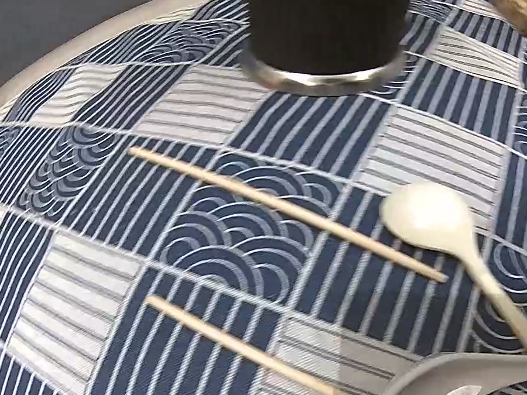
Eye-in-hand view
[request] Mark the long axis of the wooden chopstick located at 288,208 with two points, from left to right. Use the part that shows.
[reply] 128,149 and 445,281
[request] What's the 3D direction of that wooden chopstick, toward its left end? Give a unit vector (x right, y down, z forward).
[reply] x=-0.84, y=-0.36, z=0.40
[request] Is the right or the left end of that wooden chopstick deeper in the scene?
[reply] The left end.
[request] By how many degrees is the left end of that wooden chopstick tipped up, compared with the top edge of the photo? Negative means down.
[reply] 23
